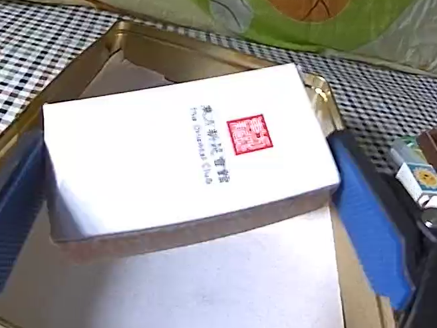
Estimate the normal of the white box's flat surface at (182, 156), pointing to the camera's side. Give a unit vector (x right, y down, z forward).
(0.04, -0.30, -0.95)
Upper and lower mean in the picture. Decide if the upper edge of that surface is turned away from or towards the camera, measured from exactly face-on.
Away
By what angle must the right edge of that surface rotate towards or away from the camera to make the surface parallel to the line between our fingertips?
Turn it away from the camera by 3 deg
